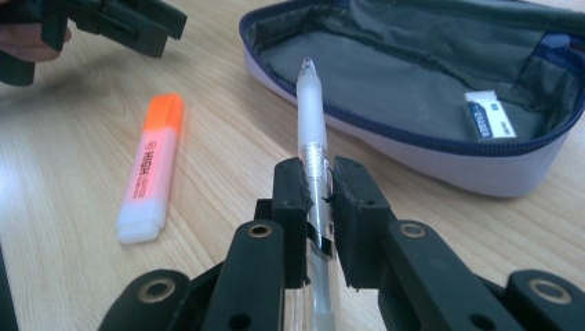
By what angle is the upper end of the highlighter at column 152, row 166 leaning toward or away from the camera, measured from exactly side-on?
Away from the camera by 42°.
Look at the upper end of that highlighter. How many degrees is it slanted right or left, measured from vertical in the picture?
Right by 13°.
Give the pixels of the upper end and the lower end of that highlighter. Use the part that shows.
column 170, row 92 and column 134, row 244
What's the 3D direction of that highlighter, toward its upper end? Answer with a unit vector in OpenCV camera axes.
(-0.12, -0.75, 0.65)
